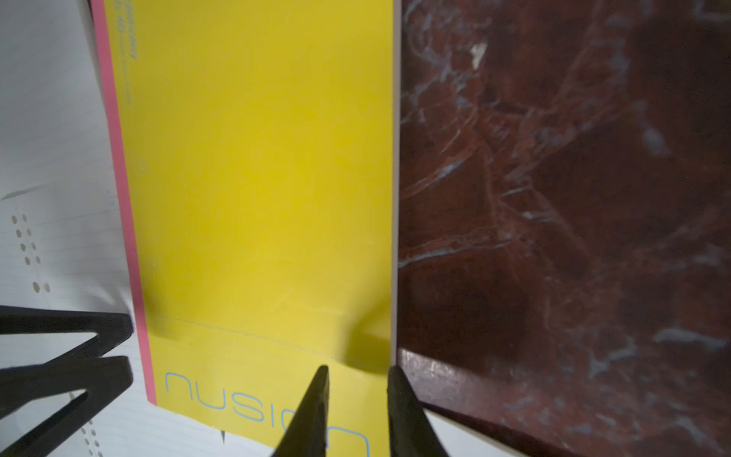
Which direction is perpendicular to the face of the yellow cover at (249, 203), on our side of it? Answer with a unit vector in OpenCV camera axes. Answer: [-0.28, 0.16, -0.95]
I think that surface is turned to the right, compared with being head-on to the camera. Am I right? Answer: No.
